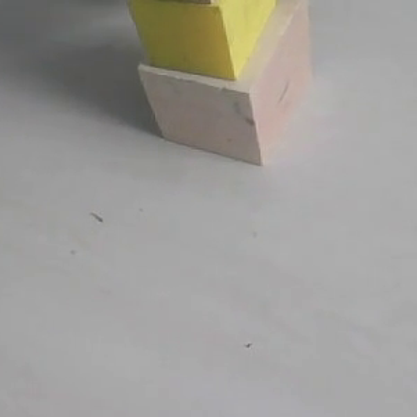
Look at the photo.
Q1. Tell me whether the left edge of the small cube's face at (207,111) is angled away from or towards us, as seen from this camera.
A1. Away

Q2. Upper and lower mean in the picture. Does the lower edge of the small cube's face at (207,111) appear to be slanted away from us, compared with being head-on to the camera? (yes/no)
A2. Yes

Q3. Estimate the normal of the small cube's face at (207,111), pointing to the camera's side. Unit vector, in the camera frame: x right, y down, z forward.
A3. (-0.44, 0.81, -0.39)

